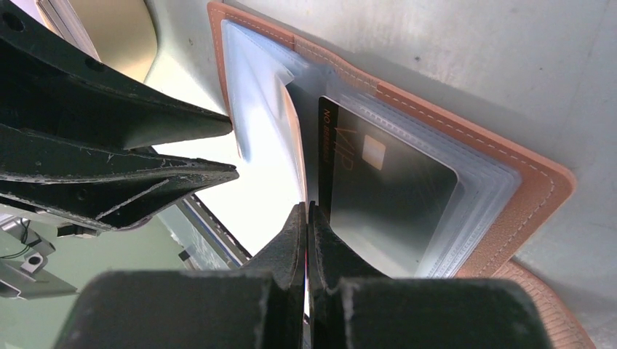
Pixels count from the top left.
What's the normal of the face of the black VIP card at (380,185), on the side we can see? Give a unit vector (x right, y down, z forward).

(-0.69, 0.50, -0.52)

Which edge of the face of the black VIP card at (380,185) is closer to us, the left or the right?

Right.

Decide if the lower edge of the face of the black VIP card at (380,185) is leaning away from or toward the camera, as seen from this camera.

Away.

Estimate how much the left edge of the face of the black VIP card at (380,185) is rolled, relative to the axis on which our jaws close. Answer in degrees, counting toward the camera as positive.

-43

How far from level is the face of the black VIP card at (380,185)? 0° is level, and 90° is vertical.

2 degrees.

